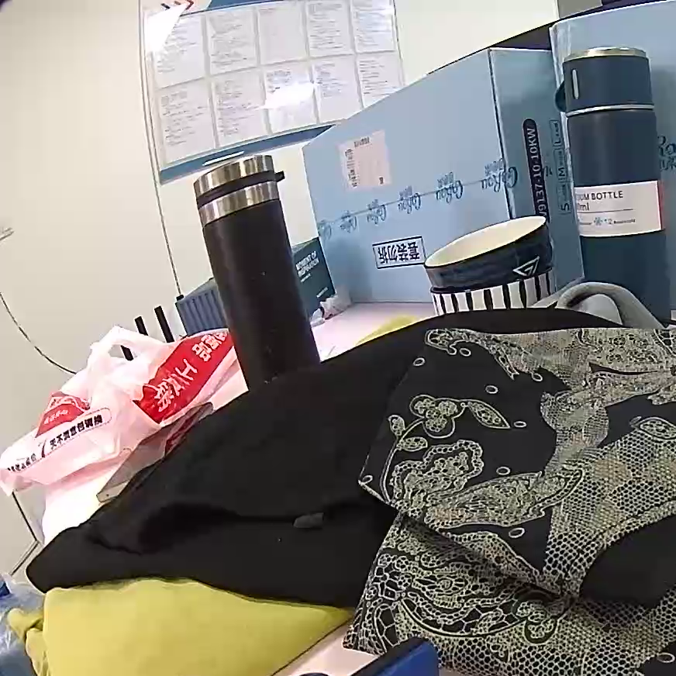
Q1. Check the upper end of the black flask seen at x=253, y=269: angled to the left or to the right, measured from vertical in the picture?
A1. Left.

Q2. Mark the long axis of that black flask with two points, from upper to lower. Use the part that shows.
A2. x=230, y=160 and x=285, y=377

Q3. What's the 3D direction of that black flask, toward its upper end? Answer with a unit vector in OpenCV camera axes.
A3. [-0.30, -0.95, -0.12]

